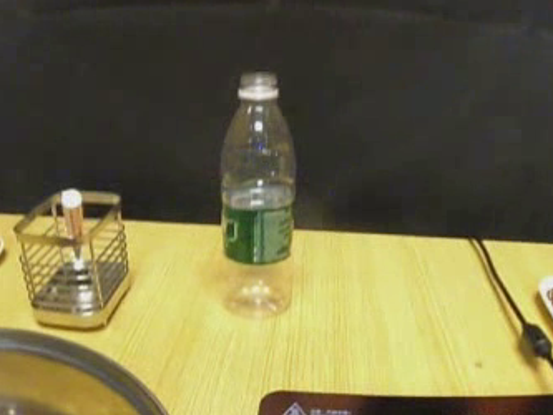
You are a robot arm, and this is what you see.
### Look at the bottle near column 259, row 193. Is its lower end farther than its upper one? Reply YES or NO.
YES

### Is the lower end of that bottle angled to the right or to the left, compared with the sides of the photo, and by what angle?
1 deg right

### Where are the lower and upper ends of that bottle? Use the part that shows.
column 261, row 314 and column 257, row 72

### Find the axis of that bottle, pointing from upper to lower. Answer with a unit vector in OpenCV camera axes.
x=0.00, y=0.97, z=0.25

